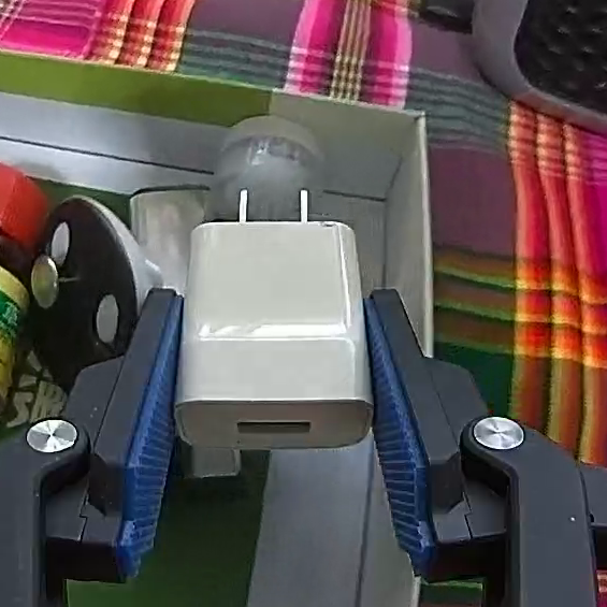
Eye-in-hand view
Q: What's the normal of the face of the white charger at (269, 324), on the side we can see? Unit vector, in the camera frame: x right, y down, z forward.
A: (0.04, -0.49, -0.87)
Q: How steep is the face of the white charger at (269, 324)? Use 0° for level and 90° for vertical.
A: 5 degrees
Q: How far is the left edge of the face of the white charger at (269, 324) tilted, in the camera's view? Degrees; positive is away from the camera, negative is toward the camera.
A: 0
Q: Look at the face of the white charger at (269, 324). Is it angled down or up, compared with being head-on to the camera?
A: up
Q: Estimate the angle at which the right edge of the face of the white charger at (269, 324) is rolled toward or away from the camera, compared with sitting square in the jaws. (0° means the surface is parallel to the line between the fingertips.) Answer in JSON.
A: {"direction": "toward", "degrees": 1}
